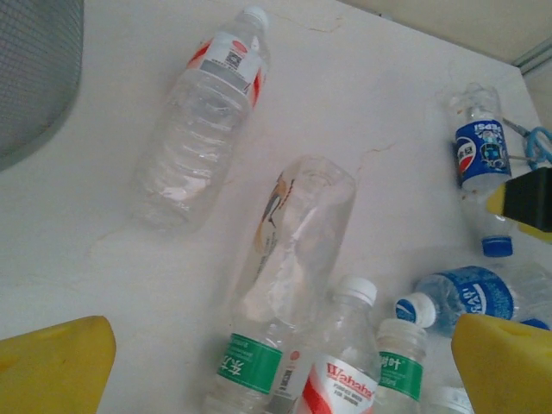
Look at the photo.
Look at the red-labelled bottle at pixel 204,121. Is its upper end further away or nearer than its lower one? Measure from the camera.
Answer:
further away
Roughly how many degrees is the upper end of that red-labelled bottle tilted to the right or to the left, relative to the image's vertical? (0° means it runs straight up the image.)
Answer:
27° right
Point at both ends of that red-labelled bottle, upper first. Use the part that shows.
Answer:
261,9 and 152,226
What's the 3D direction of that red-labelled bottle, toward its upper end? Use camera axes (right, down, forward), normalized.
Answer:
x=0.29, y=-0.86, z=0.42
